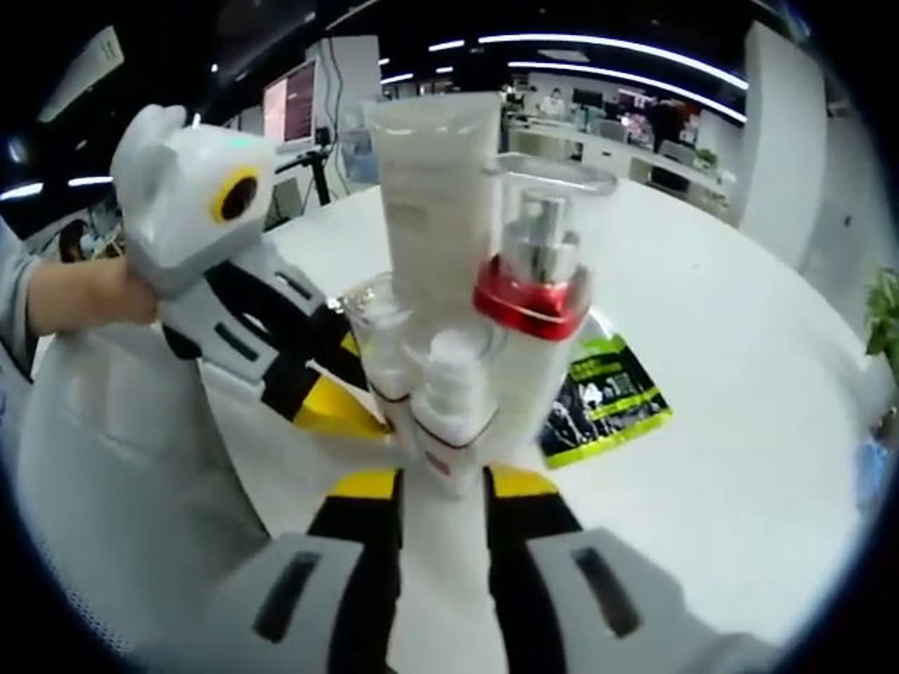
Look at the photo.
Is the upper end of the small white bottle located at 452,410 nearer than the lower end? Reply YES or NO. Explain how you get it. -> Ends: upper 454,325; lower 450,496
Axis, lower to upper (right, down, forward): [0.00, -0.82, -0.58]
Result: YES
